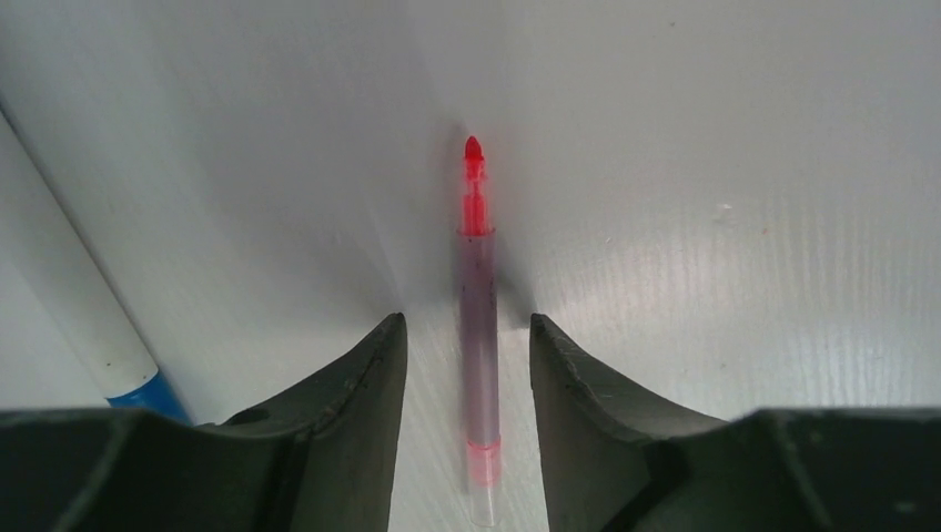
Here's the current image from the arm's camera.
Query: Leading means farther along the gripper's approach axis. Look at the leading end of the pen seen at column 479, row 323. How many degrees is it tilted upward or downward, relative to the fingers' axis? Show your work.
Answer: Ends: upper column 472, row 136; lower column 486, row 526
Axis, lower to upper (right, down, forward): x=-0.04, y=-0.91, z=-0.42
Fingers: x=0.00, y=-0.77, z=0.64
Result: 64 degrees up.
